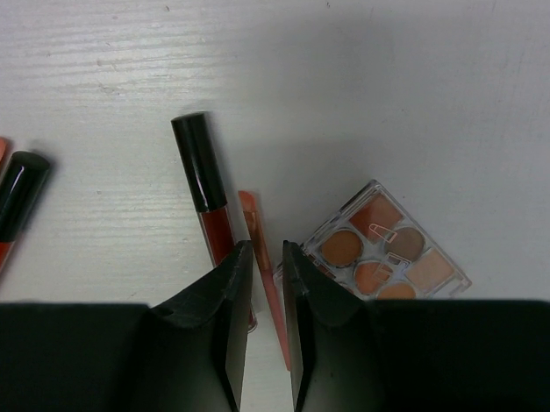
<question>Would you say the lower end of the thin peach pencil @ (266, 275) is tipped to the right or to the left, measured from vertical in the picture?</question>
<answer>right</answer>
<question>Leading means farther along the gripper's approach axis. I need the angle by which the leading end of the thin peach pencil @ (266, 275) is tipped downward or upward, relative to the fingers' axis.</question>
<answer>61° up</answer>
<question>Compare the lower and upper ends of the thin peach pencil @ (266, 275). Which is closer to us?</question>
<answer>upper</answer>
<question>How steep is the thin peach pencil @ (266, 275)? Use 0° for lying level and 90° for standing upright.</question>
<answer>0°</answer>
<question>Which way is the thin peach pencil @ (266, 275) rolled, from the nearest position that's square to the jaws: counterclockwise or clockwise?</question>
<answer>CCW</answer>
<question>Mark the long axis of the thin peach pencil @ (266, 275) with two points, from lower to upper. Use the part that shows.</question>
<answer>(289, 369) and (245, 189)</answer>
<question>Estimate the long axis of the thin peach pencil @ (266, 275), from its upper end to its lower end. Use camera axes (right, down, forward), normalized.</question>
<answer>(0.20, 0.91, 0.36)</answer>
